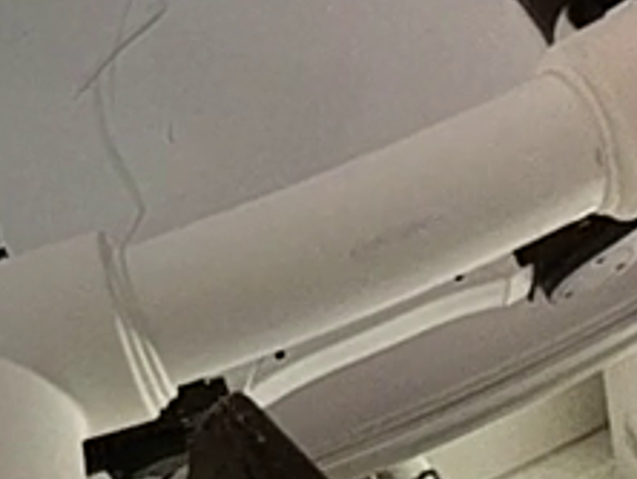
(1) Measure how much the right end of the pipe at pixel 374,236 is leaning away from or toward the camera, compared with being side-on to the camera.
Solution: 11° away from the camera
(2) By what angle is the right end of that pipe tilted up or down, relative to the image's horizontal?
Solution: 23° up
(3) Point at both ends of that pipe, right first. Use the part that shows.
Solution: 599,129 and 144,326
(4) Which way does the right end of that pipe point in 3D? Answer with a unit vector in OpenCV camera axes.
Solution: [0.92, -0.36, 0.13]
